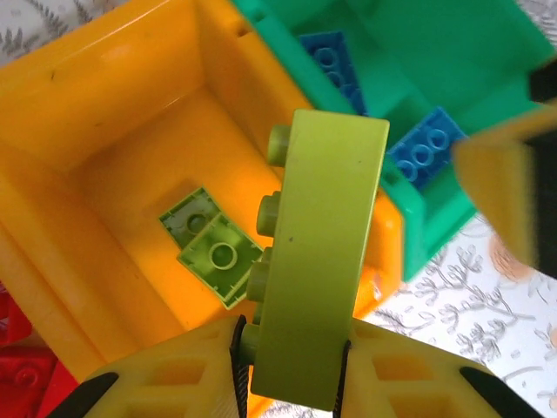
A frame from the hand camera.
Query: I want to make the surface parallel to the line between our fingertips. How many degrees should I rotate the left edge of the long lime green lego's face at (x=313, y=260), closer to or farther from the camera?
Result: Turn it closer to the camera by 2 degrees
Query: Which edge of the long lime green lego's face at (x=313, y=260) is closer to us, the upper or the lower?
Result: The upper edge
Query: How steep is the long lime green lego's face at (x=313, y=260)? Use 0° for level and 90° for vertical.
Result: 18 degrees
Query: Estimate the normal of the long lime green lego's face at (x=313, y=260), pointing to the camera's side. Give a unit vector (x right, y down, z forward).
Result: (-0.06, 0.09, -0.99)
